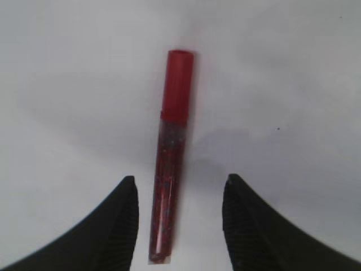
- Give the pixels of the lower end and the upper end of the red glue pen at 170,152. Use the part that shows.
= 157,263 and 183,50
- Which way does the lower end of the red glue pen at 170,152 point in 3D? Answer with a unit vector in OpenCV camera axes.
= x=-0.12, y=0.92, z=0.37
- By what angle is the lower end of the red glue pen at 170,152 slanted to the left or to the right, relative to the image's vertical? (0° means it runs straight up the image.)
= Left by 7 degrees.
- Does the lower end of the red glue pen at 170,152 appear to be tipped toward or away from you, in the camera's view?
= Away.
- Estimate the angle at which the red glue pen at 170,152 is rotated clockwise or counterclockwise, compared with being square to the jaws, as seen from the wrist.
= CW by 7 degrees.
